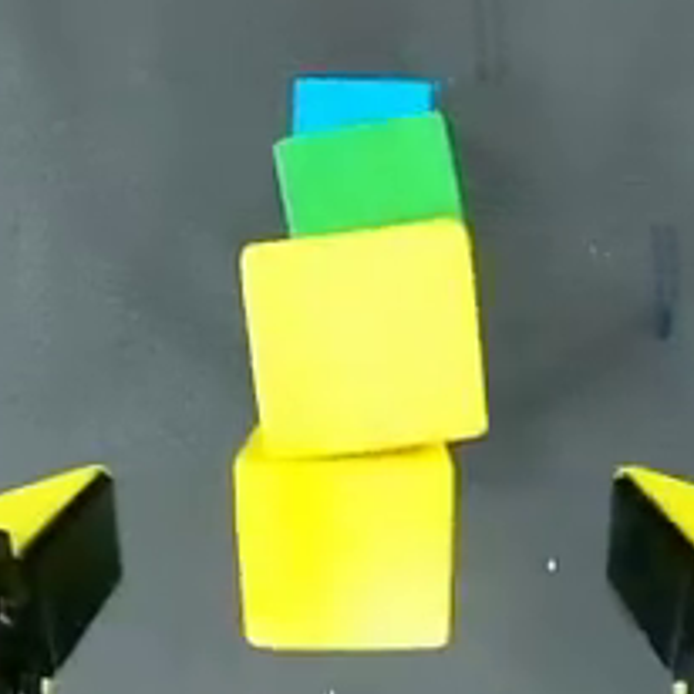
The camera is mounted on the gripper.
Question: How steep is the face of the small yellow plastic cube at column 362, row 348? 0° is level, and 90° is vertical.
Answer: 1°

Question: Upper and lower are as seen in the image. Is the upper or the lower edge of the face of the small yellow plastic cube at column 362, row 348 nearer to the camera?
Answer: Upper

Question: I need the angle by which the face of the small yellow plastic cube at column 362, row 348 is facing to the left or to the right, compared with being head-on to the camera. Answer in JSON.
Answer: {"direction": "left", "degrees": 1}

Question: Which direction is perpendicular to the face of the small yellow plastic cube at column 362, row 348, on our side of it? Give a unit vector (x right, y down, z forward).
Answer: [-0.05, 0.15, -0.99]

